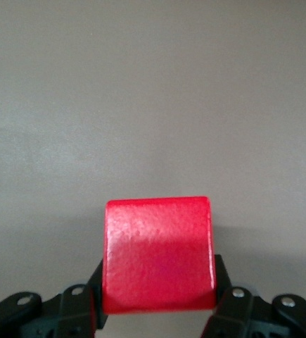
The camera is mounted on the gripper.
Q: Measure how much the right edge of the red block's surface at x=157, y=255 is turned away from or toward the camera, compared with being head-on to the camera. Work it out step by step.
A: Normal (right, down, forward): [-0.12, -0.28, -0.95]
Result: 6 degrees toward
